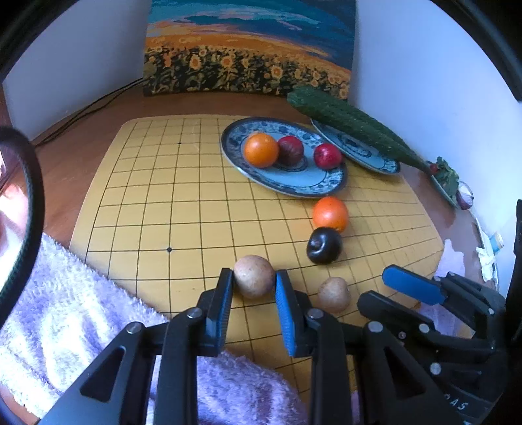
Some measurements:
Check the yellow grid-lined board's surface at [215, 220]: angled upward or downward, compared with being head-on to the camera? Upward
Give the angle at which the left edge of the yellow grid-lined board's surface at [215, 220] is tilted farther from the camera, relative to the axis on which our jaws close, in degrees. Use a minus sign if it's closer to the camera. -10
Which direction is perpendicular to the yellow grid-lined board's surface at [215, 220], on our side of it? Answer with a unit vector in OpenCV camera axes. (0.22, -0.61, -0.76)
